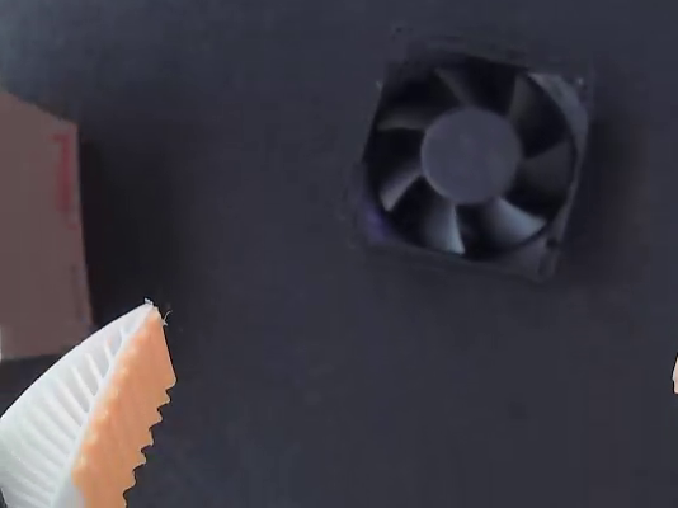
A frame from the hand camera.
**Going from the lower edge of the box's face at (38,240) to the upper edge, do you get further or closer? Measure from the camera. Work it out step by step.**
Normal (right, down, forward): x=0.98, y=-0.17, z=-0.13
Result: Further.

